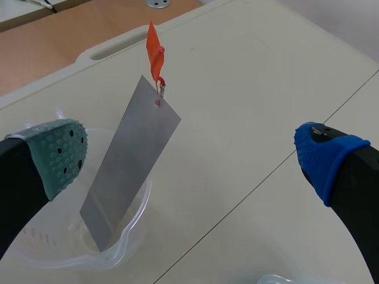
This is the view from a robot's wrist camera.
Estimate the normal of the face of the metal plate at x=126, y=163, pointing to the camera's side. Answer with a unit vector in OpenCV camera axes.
[-0.61, 0.20, -0.77]

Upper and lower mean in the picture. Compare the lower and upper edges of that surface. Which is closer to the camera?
upper

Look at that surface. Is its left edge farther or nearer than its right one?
farther

